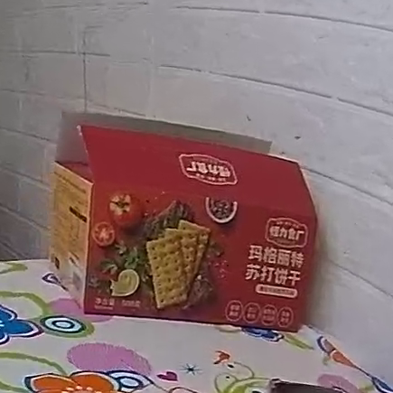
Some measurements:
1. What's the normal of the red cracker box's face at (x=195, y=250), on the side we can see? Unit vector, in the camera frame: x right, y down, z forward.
[0.42, 0.17, -0.89]
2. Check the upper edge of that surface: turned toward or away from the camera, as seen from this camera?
toward the camera
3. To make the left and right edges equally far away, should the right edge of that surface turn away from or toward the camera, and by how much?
turn it 25° toward the camera
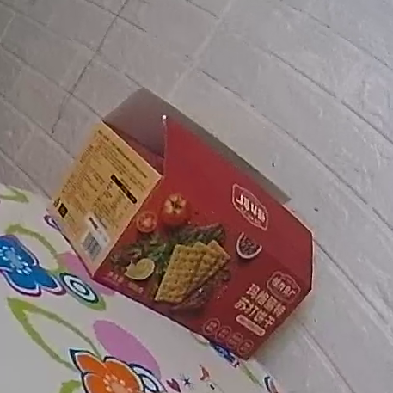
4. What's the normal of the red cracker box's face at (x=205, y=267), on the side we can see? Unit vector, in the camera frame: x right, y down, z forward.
[0.47, 0.44, -0.76]
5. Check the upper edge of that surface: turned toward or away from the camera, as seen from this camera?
toward the camera
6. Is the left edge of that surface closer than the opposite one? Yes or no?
yes
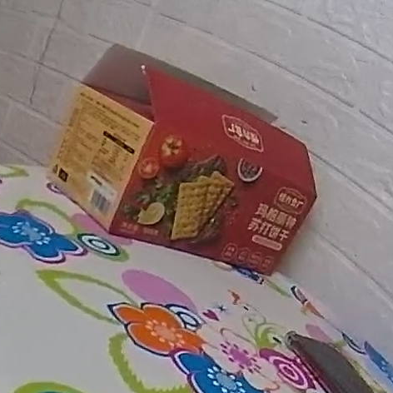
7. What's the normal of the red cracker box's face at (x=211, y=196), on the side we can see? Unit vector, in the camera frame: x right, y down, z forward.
[0.56, 0.43, -0.71]
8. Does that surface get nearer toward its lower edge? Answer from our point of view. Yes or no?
no
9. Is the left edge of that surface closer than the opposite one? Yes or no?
yes
